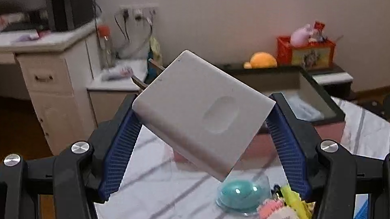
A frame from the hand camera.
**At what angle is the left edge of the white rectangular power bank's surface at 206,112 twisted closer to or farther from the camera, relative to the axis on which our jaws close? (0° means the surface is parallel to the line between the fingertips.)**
3° farther

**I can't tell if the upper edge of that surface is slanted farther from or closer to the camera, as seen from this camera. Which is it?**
farther

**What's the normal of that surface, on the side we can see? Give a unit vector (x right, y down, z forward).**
(-0.05, -0.37, -0.93)

